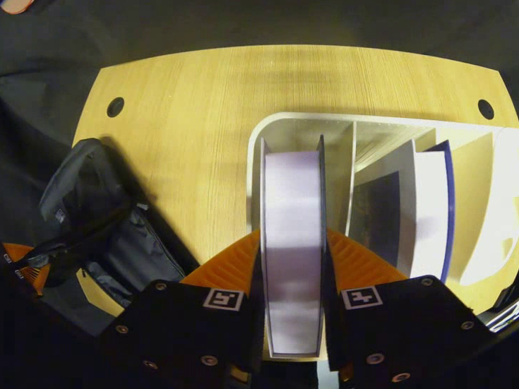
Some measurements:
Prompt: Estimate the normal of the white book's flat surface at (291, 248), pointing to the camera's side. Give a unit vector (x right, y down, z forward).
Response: [-0.18, -0.20, -0.96]

